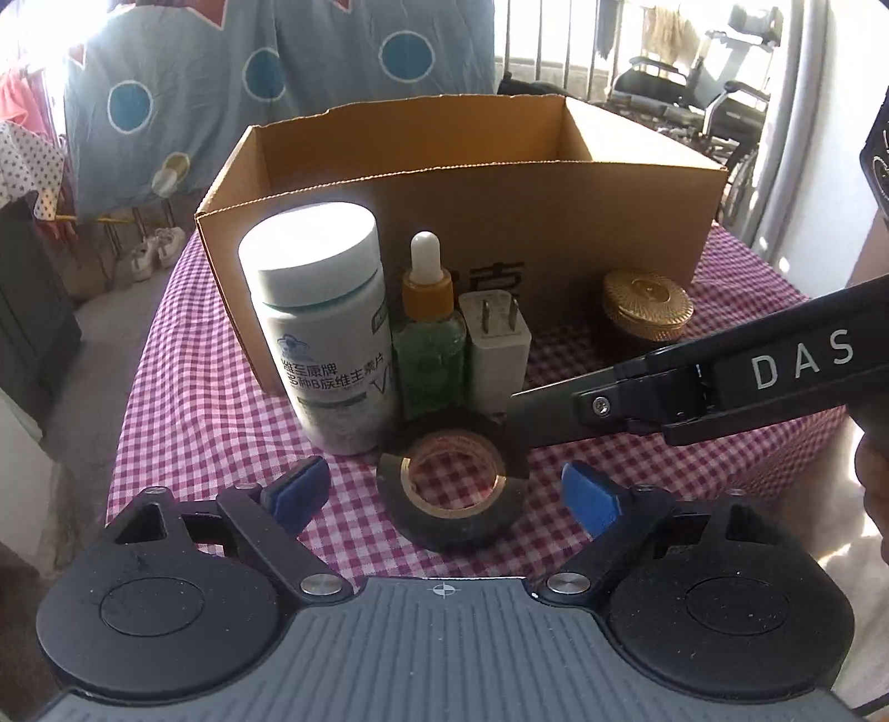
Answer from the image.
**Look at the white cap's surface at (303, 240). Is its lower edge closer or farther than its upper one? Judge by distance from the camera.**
closer

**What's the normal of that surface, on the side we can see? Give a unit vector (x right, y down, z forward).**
[0.00, -0.68, -0.73]

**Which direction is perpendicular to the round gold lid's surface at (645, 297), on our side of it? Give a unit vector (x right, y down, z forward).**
[-0.01, -0.68, -0.73]

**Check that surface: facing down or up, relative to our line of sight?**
up

